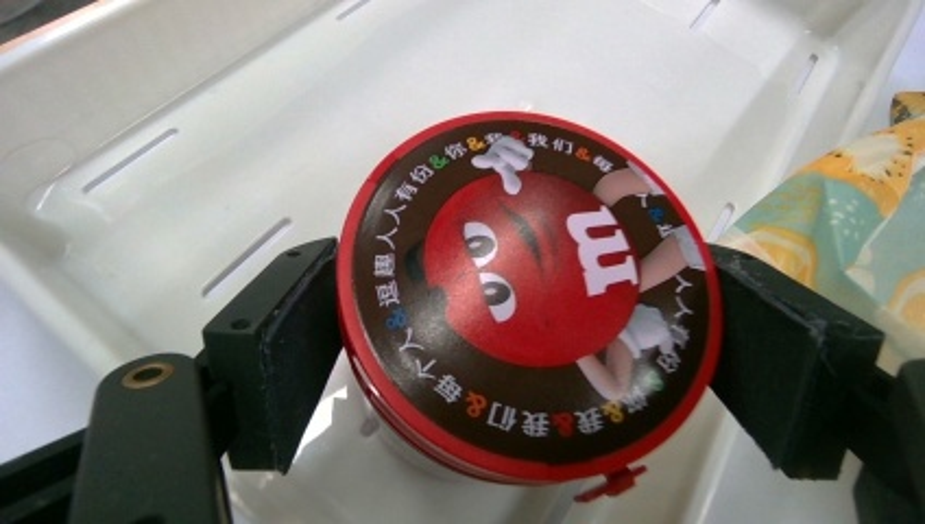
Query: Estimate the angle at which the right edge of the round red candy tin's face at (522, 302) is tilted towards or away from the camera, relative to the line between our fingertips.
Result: 7° away
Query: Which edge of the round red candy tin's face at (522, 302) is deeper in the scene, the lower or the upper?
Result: Upper
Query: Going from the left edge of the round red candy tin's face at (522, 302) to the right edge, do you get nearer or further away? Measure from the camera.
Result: Further away
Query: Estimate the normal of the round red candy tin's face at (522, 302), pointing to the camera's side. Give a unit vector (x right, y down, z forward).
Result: [0.13, -0.38, -0.92]
